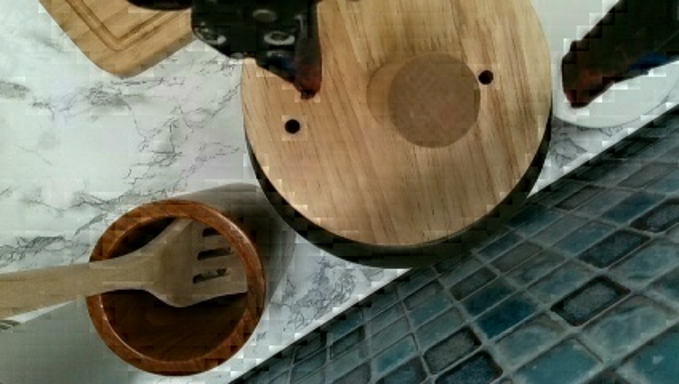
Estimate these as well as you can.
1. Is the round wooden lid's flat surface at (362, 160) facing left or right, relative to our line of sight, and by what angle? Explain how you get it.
Normal (right, down, forward): [0.04, 0.17, -0.98]
Result: right by 5°
